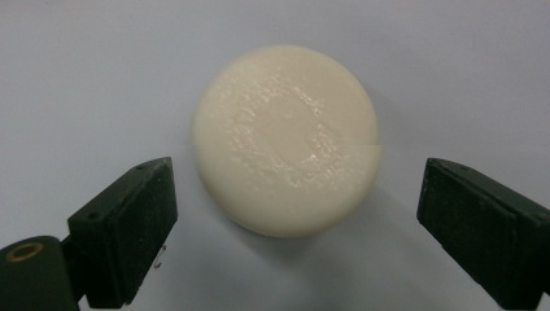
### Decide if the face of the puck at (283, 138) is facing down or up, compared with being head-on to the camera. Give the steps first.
Normal (right, down, forward): (-0.01, -0.19, -0.98)
Result: up

